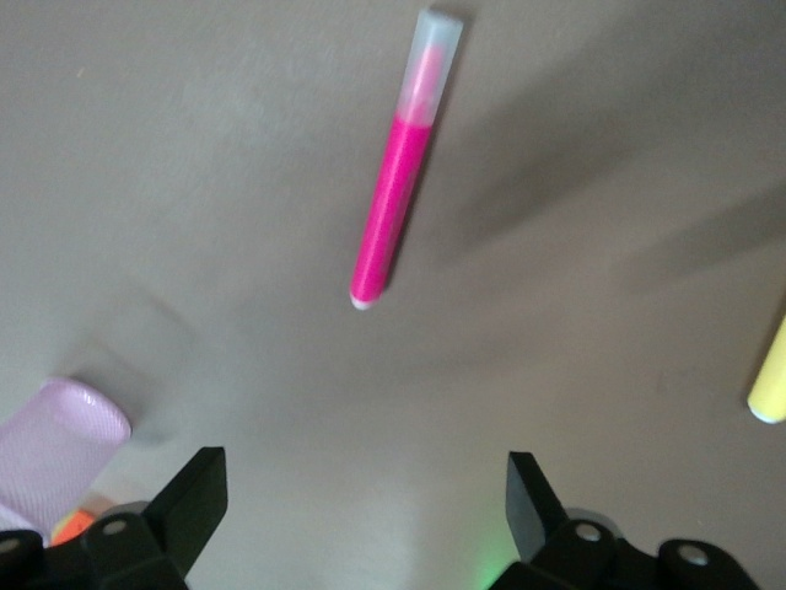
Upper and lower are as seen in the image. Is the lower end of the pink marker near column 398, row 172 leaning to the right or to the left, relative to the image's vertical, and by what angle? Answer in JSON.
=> {"direction": "left", "degrees": 16}
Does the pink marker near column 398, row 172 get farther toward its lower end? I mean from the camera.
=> yes
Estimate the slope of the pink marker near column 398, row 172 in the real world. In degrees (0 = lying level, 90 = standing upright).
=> 2 degrees
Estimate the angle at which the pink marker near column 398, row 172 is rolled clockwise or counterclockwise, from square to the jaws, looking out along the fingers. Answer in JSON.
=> {"direction": "CW", "degrees": 20}
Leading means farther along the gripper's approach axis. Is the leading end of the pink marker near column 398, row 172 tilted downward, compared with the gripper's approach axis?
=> yes
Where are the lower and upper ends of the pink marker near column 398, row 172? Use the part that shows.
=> column 358, row 308 and column 444, row 14
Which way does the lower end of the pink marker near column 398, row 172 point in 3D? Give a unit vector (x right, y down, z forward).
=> (-0.26, 0.74, 0.62)
